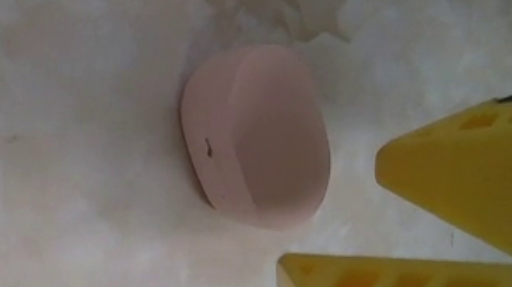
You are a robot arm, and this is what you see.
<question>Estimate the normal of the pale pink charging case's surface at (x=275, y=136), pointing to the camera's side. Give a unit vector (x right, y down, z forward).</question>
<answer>[0.75, 0.02, -0.66]</answer>
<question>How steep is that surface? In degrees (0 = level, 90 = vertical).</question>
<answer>1°.</answer>
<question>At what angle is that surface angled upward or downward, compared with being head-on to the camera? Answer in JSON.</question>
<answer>{"direction": "down", "degrees": 1}</answer>
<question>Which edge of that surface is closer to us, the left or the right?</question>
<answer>Left.</answer>
